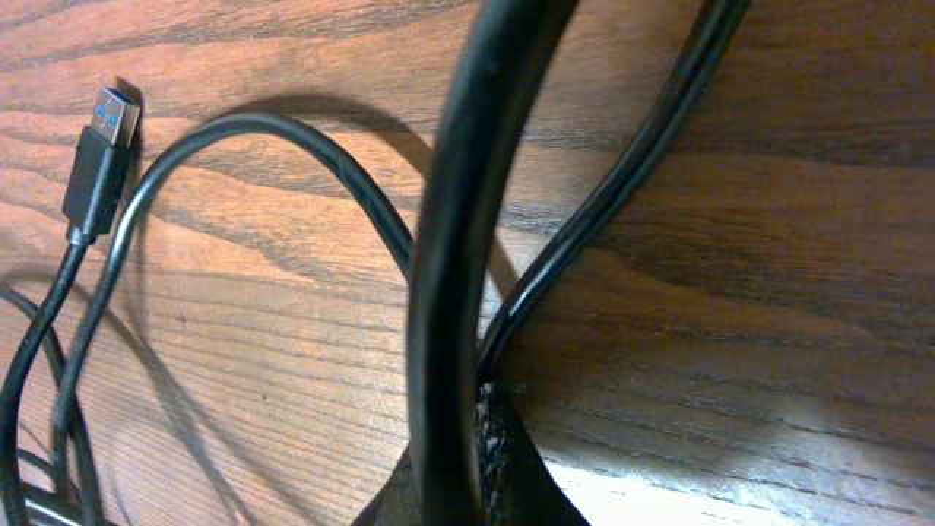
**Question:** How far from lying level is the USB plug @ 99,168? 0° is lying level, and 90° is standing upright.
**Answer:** 8 degrees

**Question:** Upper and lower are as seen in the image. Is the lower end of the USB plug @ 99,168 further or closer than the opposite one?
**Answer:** further

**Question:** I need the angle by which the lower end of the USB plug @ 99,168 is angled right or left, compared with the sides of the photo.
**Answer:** left by 13 degrees

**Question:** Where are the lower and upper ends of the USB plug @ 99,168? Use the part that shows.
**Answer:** 81,245 and 118,91

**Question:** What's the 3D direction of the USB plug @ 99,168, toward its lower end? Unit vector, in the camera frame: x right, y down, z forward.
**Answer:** x=-0.48, y=0.80, z=0.36

